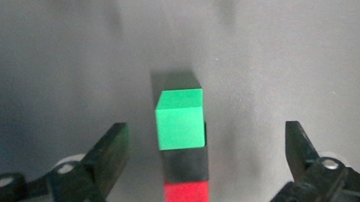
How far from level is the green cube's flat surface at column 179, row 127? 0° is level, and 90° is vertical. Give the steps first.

Normal (right, down, forward): (-0.07, 0.38, -0.92)
Up: (-0.07, 0.44, -0.89)
Result: 4 degrees

